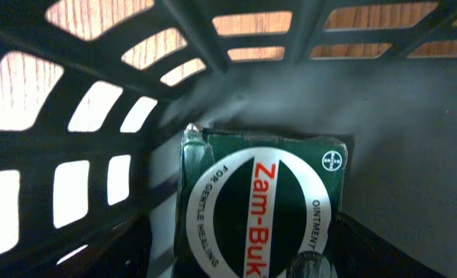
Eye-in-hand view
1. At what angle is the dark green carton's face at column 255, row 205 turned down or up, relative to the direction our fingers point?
up by 25 deg
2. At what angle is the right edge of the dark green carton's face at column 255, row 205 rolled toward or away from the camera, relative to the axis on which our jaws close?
toward the camera by 3 deg
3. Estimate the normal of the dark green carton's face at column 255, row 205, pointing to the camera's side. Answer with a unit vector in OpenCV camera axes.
(-0.08, 0.02, -1.00)
